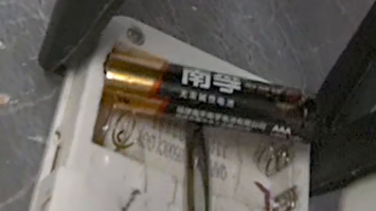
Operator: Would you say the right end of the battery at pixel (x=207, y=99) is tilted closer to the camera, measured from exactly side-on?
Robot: No
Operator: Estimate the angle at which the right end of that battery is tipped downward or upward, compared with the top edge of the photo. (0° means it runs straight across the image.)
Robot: 12 deg down
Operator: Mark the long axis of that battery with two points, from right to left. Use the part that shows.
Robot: (x=313, y=121) and (x=102, y=77)
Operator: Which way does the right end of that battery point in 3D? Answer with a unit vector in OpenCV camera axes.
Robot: [0.92, 0.18, 0.34]
